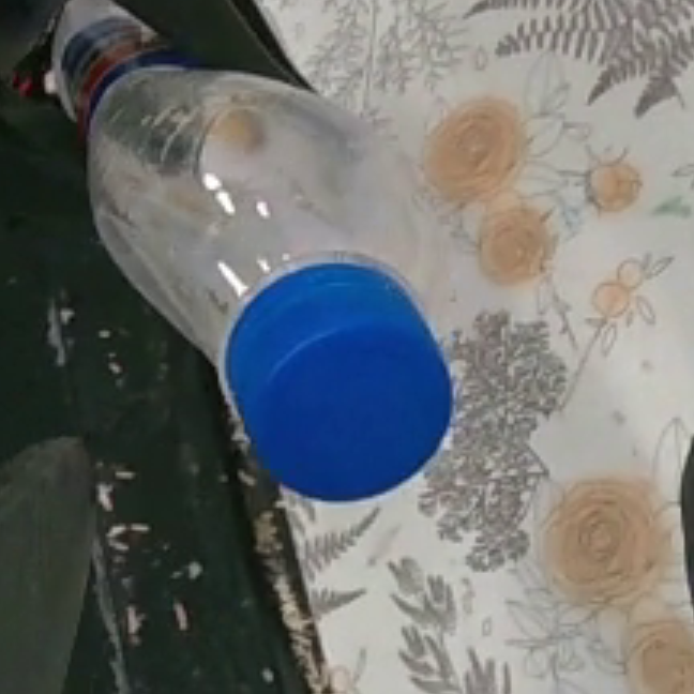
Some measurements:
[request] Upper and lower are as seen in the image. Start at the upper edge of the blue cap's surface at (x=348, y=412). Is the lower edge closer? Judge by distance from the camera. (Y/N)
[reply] N
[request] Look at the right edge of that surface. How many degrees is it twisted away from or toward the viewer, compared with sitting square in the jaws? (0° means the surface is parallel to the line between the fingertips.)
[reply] away by 12 deg
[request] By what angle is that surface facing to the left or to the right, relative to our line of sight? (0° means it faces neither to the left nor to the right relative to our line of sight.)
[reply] right by 11 deg
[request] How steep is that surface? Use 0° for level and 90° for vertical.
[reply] 57 deg
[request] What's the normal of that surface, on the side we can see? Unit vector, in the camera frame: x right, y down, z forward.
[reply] x=0.17, y=0.38, z=-0.91
